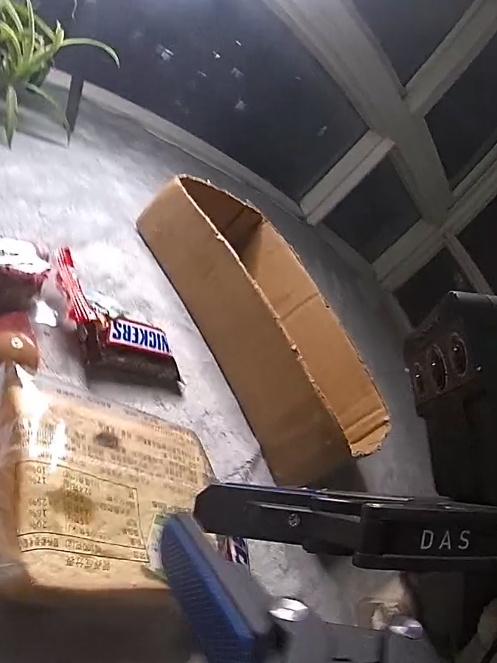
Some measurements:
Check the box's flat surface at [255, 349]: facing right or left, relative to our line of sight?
left
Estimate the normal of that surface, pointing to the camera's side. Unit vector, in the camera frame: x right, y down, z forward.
(-0.56, 0.07, -0.82)
